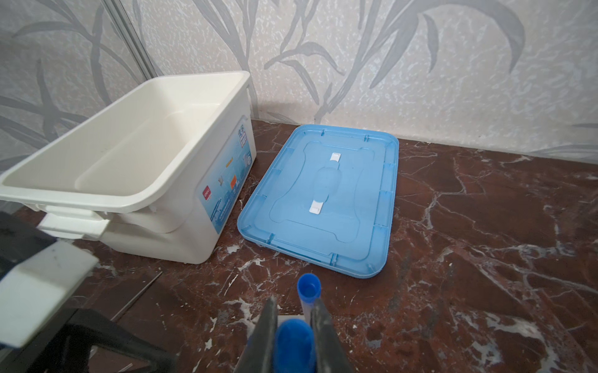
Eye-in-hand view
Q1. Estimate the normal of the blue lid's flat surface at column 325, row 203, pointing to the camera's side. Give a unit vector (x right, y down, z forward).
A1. x=-0.09, y=-0.70, z=-0.71

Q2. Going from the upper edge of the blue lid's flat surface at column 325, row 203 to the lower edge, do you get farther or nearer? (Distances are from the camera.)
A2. Nearer.

